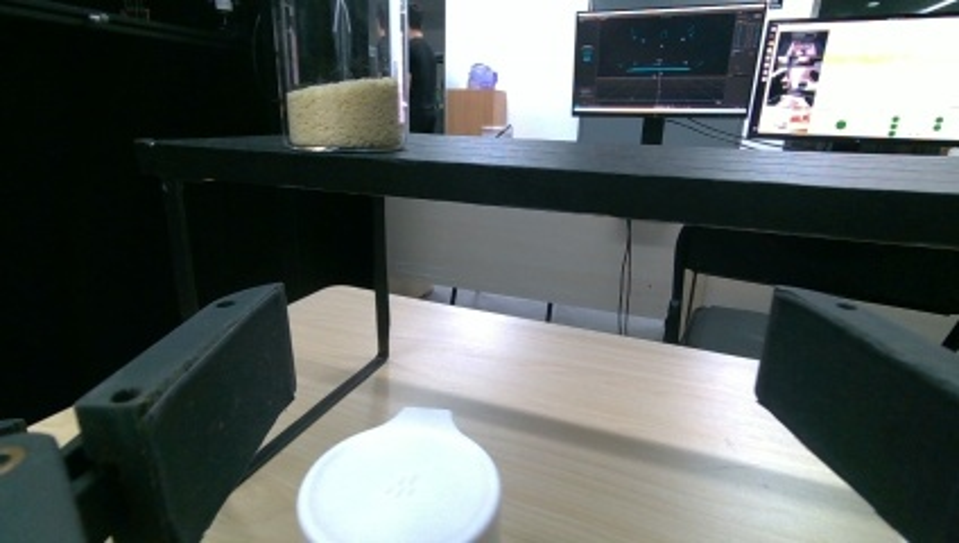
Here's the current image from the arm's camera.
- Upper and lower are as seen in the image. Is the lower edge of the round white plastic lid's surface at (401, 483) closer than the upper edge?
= Yes.
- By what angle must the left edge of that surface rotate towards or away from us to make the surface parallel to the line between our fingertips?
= Turn it away from us by 1 degree.
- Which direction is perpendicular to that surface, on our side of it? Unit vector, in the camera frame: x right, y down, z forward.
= x=0.02, y=-0.95, z=-0.30
